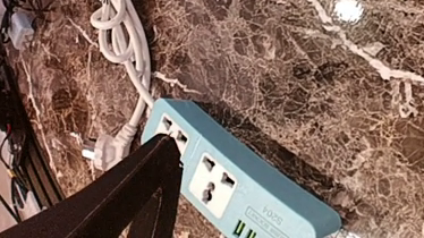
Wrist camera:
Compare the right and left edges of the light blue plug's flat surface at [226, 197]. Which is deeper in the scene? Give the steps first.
Normal (right, down, forward): x=-0.70, y=-0.02, z=-0.72
Result: Left
